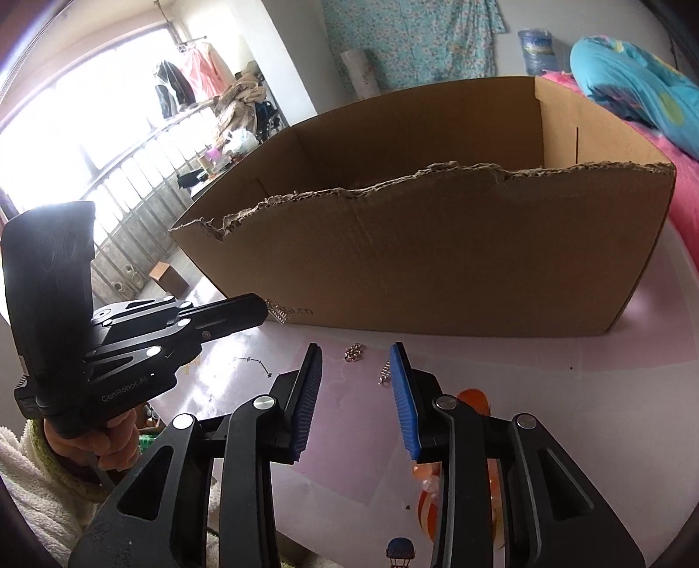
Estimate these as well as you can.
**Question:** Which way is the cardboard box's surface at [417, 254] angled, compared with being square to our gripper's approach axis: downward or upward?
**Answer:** Down

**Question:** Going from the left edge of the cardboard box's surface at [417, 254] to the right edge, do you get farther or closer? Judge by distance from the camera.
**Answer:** Closer

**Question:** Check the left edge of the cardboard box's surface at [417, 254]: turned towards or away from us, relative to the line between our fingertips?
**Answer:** Away

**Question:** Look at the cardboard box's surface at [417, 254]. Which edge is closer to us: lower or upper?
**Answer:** Upper

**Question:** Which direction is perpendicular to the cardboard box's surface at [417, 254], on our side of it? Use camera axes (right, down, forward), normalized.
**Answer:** x=-0.29, y=0.81, z=-0.52

